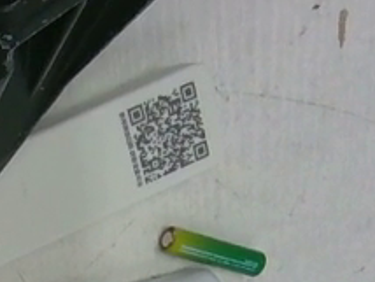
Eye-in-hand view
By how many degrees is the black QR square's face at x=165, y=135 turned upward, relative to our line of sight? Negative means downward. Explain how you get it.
Normal (right, down, forward): [0.54, 0.04, -0.84]
Result: -2
